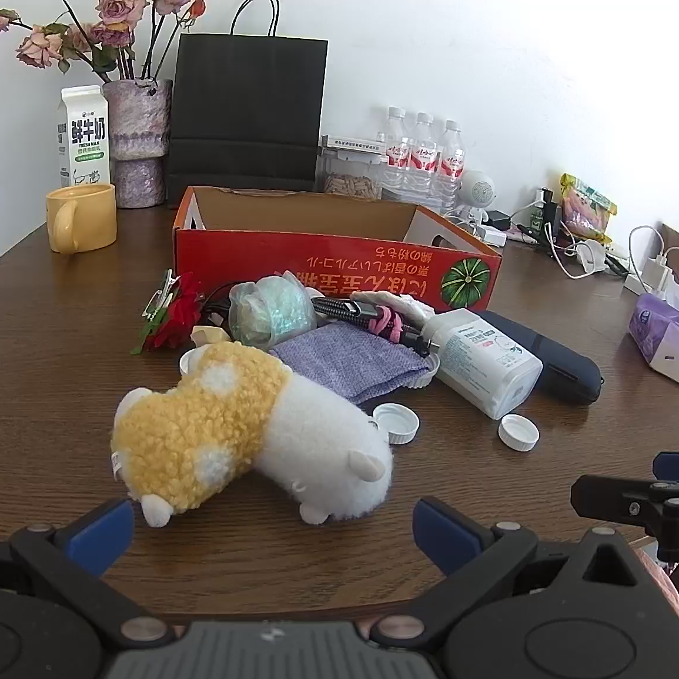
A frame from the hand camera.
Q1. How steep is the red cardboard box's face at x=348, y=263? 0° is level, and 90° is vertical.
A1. 88 degrees

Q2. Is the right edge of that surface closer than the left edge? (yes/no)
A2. no

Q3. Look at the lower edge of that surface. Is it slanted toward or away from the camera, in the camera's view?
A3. away

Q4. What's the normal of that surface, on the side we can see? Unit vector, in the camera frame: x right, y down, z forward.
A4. x=0.23, y=0.53, z=-0.82

